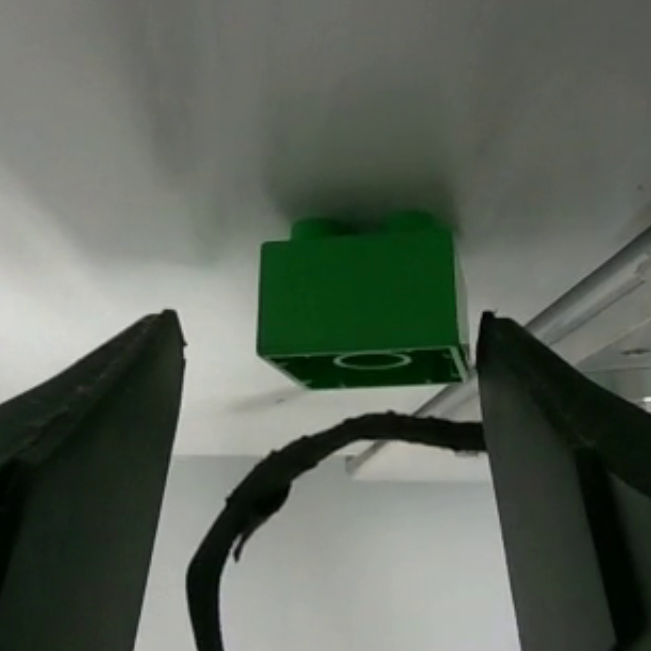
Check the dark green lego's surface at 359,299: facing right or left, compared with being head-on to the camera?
Left
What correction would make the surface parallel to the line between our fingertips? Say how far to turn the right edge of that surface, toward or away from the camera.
Turn it away from the camera by 11°
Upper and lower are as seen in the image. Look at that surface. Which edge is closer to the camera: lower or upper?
Lower
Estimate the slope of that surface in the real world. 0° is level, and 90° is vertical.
88°
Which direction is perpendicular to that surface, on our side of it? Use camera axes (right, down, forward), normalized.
[-0.24, -0.28, -0.93]
